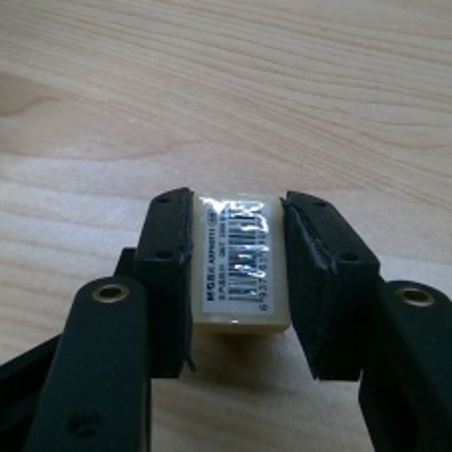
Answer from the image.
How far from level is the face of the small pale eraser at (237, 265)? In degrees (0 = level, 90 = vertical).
4°
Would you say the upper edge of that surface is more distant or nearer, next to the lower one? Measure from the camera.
More distant
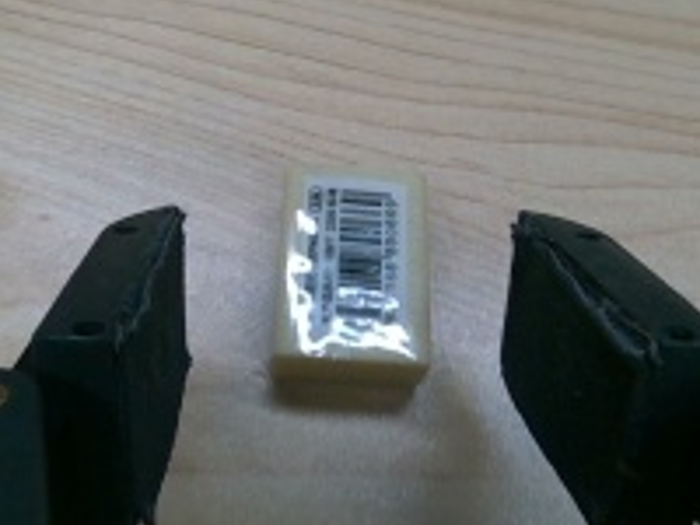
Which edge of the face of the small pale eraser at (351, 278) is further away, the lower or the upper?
The upper edge
